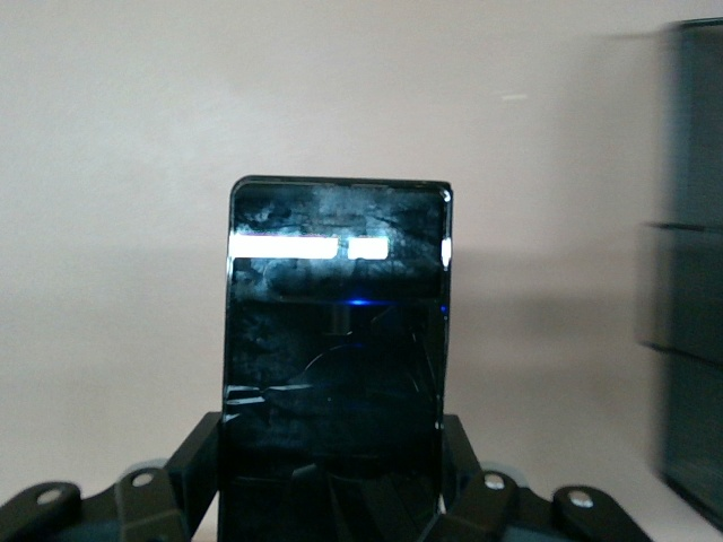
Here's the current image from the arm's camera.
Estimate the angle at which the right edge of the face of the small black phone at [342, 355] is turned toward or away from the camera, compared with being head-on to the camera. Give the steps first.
Normal (right, down, forward): [-0.03, 0.00, -1.00]
Result: toward the camera by 4°
